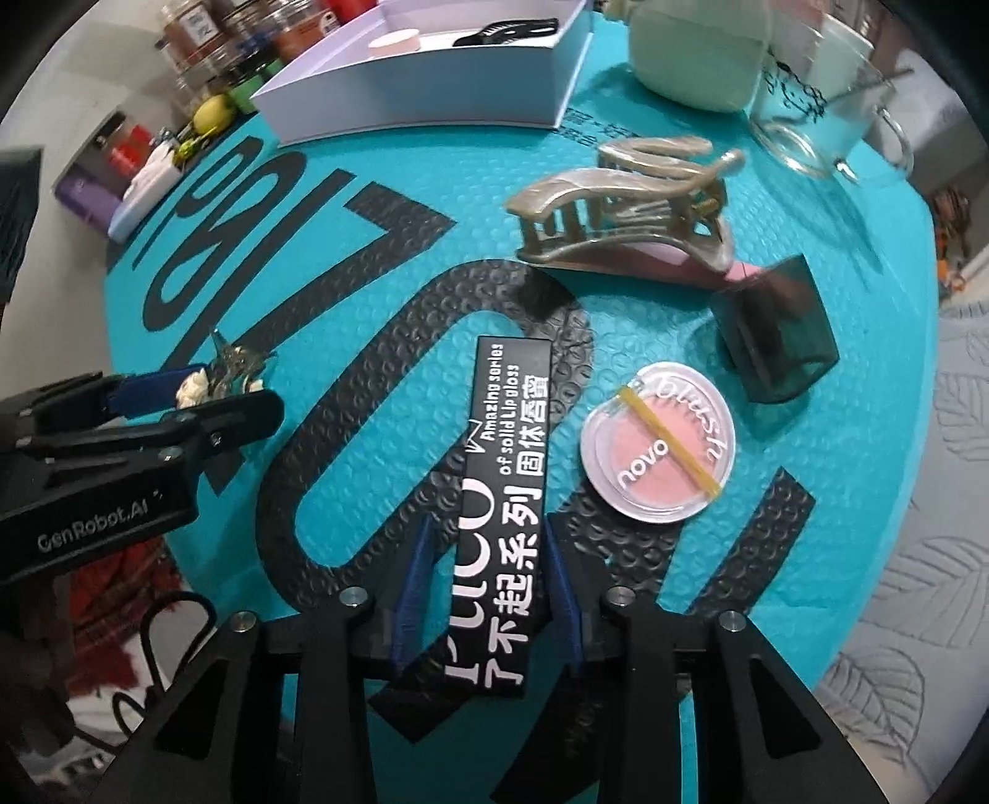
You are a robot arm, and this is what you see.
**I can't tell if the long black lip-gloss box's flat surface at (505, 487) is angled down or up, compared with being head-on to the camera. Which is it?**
Up

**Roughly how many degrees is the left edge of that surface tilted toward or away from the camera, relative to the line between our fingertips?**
2 deg away

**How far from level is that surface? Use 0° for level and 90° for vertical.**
8 deg

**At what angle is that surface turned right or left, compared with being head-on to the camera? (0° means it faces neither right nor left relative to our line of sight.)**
1 deg right

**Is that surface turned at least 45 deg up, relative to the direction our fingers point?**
No

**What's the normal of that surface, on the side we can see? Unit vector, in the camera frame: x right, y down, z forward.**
[-0.01, -0.36, -0.93]

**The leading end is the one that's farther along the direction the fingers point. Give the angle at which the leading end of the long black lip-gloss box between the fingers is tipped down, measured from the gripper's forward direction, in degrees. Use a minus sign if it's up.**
-57

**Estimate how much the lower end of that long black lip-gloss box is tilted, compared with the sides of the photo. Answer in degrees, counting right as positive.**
-6

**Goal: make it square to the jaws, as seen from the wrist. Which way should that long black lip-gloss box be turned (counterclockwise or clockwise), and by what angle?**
Turn it 7 deg counterclockwise

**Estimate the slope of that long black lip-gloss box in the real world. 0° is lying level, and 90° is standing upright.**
6 deg

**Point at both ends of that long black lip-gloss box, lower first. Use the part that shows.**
(482, 693) and (516, 337)

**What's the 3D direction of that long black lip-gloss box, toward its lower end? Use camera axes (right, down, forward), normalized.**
[-0.09, 0.93, -0.37]

